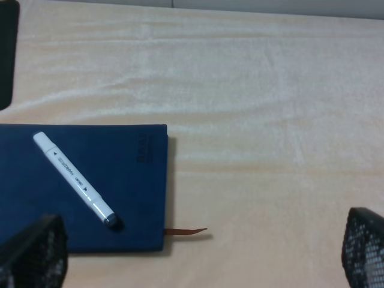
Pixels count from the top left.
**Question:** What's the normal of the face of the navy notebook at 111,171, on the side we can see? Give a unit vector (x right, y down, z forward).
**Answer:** [0.00, -0.59, -0.81]

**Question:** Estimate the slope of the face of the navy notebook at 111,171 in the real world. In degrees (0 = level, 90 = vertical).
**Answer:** 2°

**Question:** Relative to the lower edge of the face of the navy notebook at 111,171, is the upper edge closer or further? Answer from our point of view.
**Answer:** further

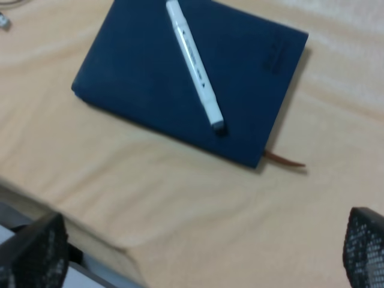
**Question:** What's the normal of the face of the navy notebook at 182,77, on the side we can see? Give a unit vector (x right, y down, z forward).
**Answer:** [-0.05, -0.17, -0.98]

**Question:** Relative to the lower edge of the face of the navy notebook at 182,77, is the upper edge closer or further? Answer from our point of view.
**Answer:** further

